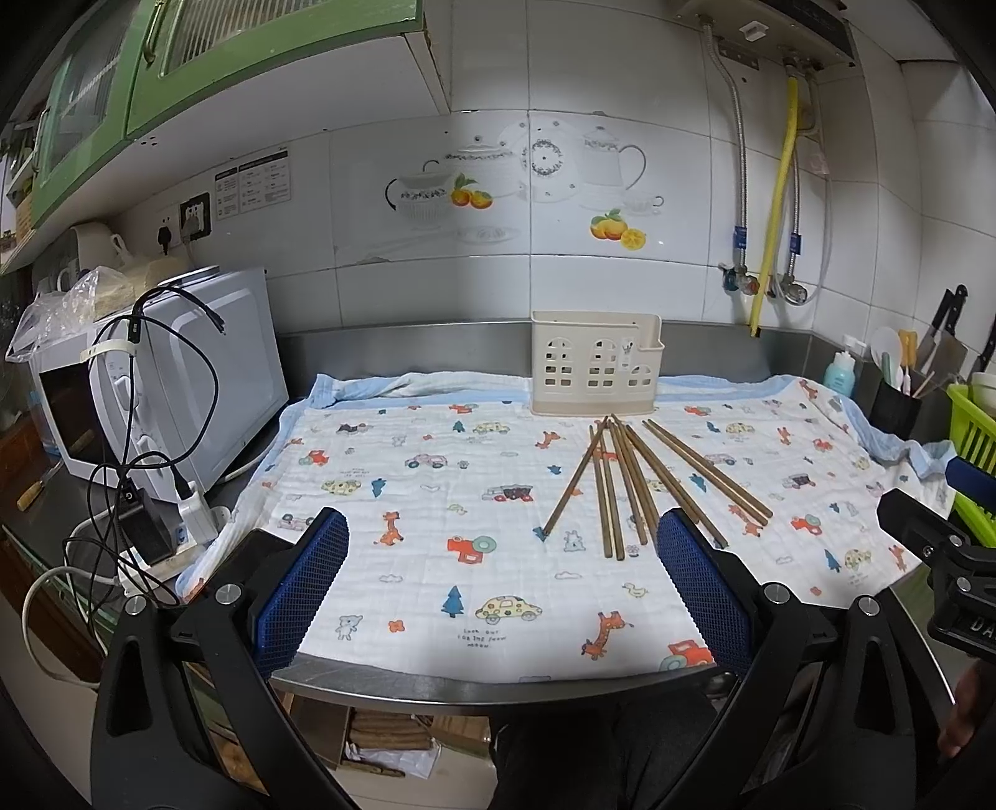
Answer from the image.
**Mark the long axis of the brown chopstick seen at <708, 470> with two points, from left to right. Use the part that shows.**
<644, 420> and <769, 520>

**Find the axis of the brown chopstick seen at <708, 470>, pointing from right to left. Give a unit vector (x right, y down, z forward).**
x=-0.35, y=-0.43, z=0.84

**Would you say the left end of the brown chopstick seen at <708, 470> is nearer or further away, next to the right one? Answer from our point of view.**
Further away.

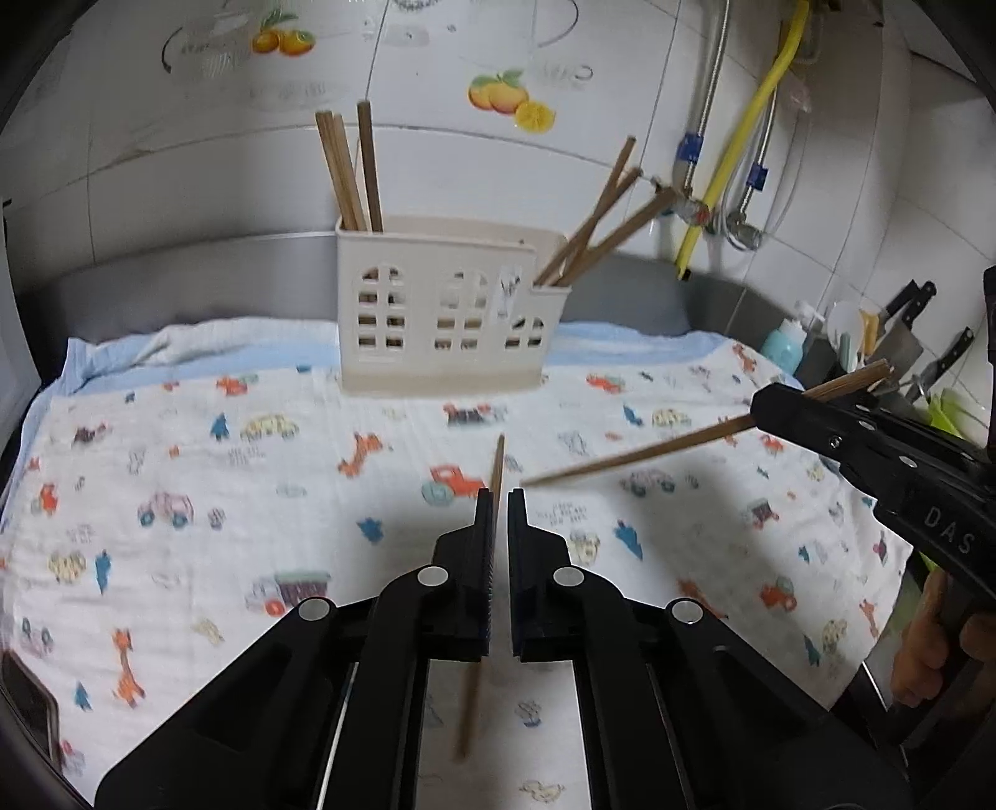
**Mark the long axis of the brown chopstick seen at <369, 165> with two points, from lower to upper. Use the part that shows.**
<378, 232> and <363, 99>

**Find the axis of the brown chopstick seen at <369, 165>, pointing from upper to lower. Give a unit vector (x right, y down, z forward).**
x=-0.10, y=0.46, z=0.89

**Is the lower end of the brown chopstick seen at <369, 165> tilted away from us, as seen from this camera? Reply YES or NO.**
YES

